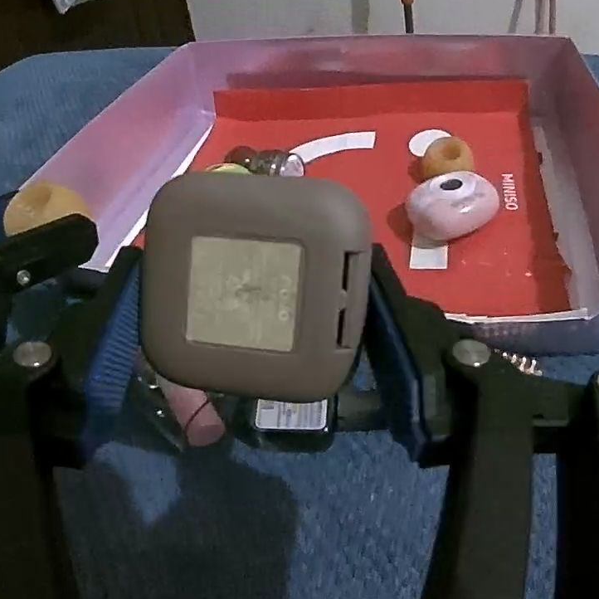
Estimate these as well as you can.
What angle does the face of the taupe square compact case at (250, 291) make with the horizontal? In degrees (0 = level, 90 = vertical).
48°

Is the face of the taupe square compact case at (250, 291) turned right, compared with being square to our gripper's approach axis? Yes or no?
no

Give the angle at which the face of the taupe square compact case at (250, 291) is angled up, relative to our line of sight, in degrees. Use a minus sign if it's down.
-8

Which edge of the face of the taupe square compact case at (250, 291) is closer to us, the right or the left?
right

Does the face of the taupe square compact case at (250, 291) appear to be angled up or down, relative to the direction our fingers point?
up

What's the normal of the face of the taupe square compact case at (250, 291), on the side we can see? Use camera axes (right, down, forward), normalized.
[-0.11, 0.15, -0.98]

